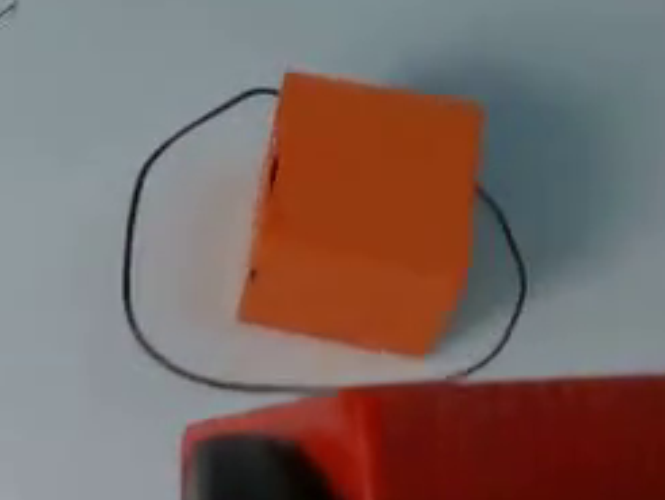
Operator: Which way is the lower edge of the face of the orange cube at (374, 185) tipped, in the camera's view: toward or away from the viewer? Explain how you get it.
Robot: Normal (right, down, forward): (0.12, -0.41, -0.91)
Result: toward
